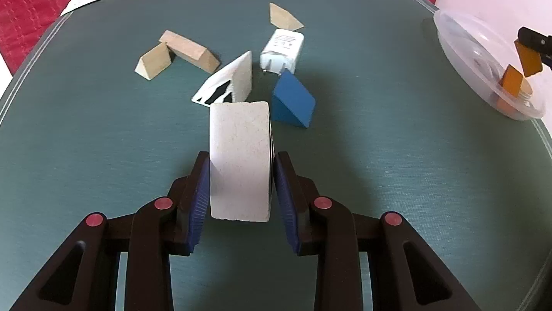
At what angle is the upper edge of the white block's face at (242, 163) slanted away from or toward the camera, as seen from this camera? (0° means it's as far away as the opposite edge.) 7 degrees toward
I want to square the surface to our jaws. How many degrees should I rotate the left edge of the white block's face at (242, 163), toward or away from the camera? turn it 10 degrees toward the camera
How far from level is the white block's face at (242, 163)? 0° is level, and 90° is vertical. 35 degrees
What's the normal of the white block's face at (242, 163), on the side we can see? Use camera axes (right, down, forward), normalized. x=-0.04, y=0.08, z=-1.00
